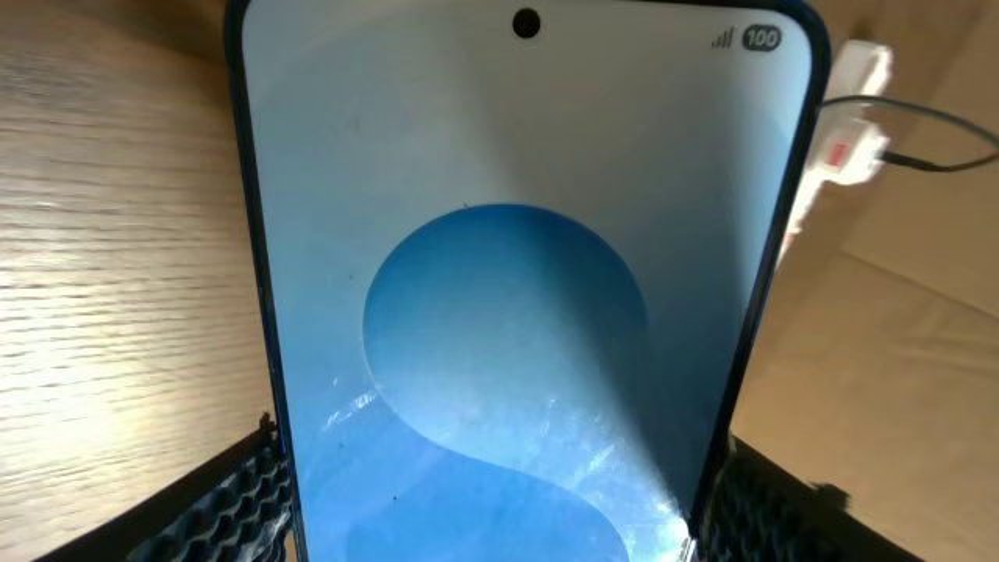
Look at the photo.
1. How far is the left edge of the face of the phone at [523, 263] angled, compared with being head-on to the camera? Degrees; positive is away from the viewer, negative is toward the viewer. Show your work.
Normal (right, down, forward): x=-0.05, y=0.36, z=-0.93
Result: 1
